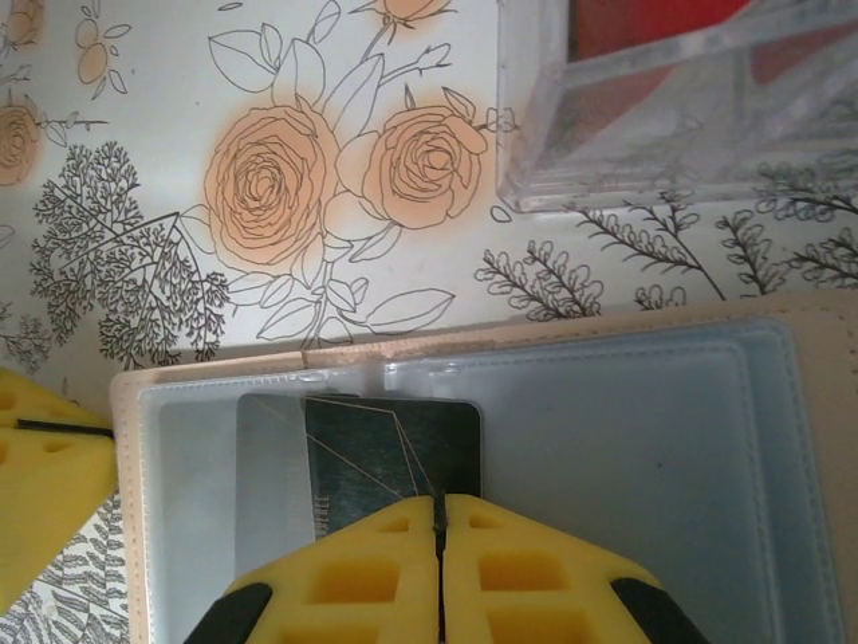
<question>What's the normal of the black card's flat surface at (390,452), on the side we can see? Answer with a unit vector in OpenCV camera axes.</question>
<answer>[-0.36, -0.08, -0.93]</answer>
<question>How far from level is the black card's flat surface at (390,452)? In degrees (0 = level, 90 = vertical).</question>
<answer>4°.</answer>
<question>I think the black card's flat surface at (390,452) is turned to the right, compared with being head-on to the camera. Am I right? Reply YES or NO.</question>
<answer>NO</answer>
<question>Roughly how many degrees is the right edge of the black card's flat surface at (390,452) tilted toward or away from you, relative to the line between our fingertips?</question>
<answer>21° toward.</answer>
